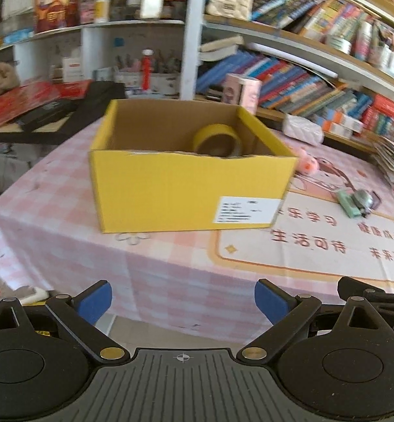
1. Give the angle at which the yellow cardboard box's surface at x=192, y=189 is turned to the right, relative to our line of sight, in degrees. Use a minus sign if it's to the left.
12
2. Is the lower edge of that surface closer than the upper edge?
no
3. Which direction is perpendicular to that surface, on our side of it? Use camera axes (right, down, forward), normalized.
x=0.18, y=0.65, z=-0.73
